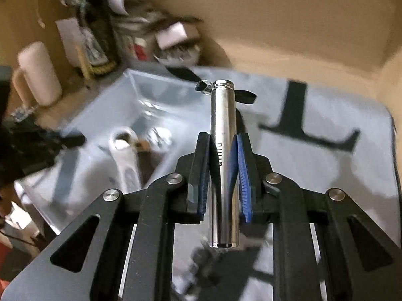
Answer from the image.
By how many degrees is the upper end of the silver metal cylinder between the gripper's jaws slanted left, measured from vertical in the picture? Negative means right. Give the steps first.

Ends: upper (222, 79); lower (225, 247)
Result: 1

